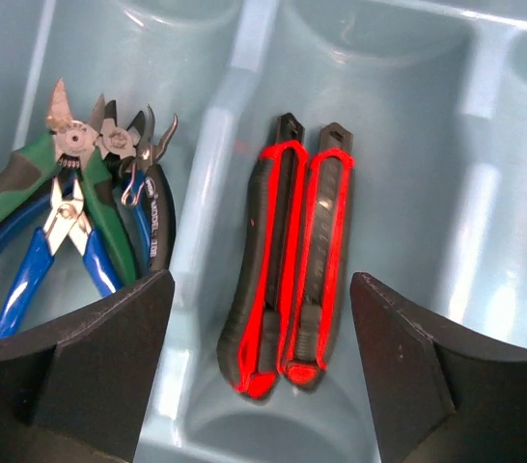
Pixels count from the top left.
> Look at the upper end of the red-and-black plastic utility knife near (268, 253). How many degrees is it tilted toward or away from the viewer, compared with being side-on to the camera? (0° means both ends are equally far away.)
6 deg away.
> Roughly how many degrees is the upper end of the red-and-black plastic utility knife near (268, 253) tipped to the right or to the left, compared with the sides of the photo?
9 deg right.
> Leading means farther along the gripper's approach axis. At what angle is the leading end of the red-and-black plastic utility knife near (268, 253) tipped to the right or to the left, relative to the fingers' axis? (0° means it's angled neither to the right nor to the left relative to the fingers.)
10 deg right.
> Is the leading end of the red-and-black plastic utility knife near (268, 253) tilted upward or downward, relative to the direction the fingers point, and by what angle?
32 deg up.
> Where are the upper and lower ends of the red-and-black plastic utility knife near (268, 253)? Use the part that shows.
(290, 113) and (245, 398)
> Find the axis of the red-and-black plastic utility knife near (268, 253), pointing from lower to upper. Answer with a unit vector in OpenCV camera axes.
(0.16, -0.98, 0.14)
